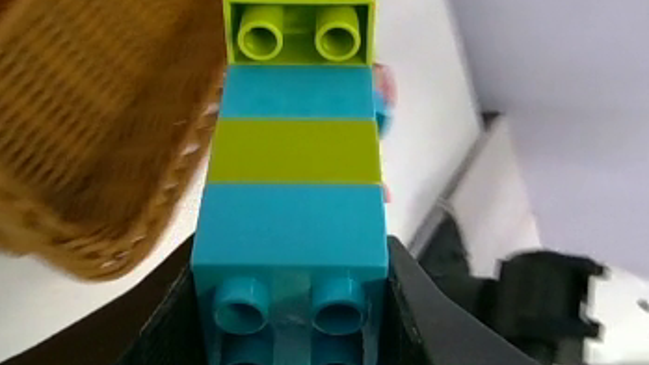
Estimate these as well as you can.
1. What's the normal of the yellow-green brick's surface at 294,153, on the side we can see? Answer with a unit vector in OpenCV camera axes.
(0.00, -0.70, -0.71)
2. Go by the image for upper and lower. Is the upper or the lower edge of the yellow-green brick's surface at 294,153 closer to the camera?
lower
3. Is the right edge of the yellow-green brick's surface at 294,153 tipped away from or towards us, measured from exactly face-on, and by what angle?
3 degrees towards
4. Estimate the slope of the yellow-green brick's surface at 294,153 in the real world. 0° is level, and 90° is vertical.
65 degrees
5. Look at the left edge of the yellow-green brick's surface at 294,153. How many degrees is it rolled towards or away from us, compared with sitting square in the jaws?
0 degrees
